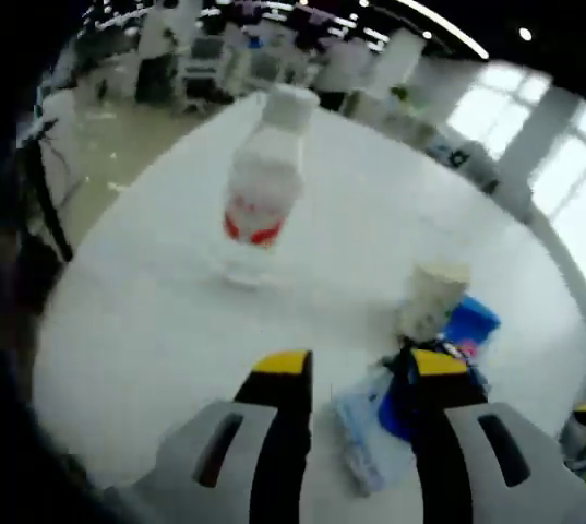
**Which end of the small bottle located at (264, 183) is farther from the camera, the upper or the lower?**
lower

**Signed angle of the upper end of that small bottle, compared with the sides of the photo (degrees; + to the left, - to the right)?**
-15

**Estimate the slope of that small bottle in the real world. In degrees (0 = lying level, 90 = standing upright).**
82 degrees

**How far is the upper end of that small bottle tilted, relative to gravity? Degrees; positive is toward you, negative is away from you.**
-7

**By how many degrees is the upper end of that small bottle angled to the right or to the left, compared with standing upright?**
left by 1 degree

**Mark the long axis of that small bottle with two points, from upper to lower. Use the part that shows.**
(297, 87) and (245, 284)

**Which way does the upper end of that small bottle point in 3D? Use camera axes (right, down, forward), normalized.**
(0.24, -0.71, -0.66)

